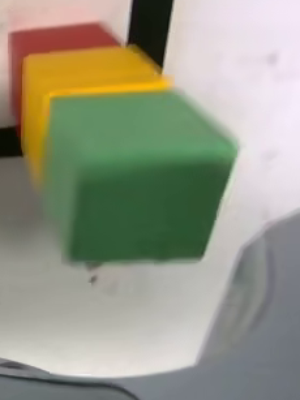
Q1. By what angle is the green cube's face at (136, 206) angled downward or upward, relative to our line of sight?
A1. Downward by 36°

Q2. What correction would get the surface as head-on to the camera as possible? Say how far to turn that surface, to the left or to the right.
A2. Turn it to the left by 18°

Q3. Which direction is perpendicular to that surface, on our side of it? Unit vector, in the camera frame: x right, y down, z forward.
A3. x=0.27, y=0.55, z=-0.79

